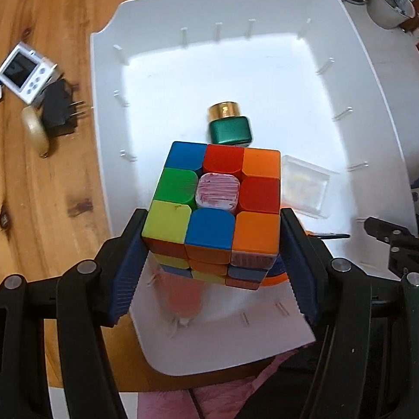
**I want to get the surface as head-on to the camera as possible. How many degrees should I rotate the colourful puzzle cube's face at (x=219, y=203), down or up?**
turn it 25 degrees down

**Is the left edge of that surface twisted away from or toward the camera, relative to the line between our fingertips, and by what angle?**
3 degrees away

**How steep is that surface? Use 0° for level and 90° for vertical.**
25 degrees

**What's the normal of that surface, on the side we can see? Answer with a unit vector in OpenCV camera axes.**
(-0.05, -0.40, -0.92)

